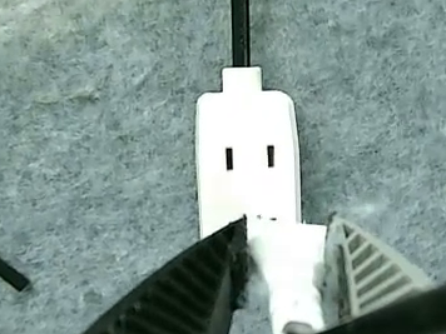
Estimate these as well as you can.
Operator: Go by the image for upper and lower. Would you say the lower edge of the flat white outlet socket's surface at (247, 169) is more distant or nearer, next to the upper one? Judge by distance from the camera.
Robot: more distant
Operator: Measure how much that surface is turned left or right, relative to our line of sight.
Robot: 4 degrees right
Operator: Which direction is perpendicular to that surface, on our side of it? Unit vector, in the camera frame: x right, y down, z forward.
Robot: [0.02, 0.15, -0.99]
